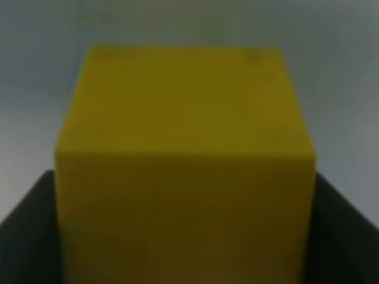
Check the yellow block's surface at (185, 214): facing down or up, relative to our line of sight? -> down
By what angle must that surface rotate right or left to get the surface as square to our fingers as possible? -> 0°
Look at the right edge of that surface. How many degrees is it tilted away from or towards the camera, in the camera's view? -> 3° away from the camera
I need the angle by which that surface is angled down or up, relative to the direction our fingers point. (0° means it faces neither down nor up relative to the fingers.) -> 4° up
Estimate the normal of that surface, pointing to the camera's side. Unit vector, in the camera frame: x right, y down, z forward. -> x=0.05, y=0.47, z=-0.88
